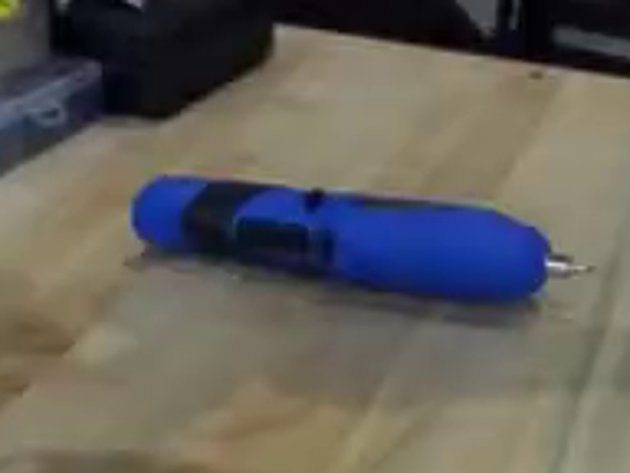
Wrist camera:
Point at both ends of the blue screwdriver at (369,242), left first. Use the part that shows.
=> (132,207) and (588,273)
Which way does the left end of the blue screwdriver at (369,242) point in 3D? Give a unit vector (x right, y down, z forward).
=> [-0.94, -0.11, 0.31]
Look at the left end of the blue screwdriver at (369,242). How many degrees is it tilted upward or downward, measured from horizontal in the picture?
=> 8° up
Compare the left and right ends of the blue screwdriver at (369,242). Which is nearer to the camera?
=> Right
